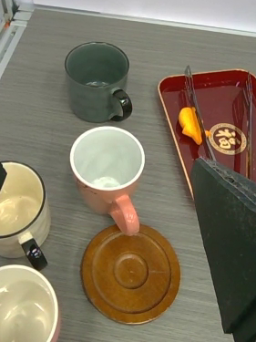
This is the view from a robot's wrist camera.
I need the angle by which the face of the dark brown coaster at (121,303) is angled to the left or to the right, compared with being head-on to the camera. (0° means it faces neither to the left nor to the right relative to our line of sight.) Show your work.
Normal (right, down, forward): [0.06, -0.44, -0.89]
Result: 3 degrees to the right.
